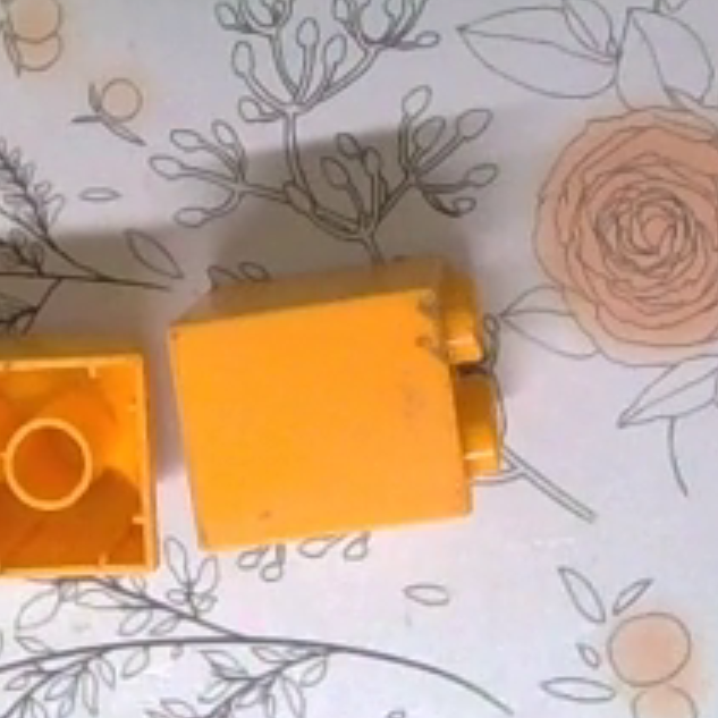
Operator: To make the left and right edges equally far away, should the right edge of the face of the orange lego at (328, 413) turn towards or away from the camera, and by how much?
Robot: turn it away from the camera by 6°
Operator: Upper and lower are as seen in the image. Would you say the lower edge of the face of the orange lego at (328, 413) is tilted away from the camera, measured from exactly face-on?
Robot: yes
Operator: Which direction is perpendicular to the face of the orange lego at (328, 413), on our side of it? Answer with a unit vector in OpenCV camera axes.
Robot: [-0.08, 0.22, -0.97]
